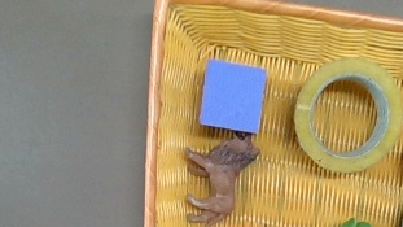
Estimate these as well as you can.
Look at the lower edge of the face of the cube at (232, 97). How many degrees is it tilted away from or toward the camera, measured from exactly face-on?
9° toward the camera
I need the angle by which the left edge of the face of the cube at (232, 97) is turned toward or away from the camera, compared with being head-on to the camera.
4° away from the camera
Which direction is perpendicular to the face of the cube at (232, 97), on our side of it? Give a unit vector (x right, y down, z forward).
x=-0.12, y=-0.12, z=-0.99
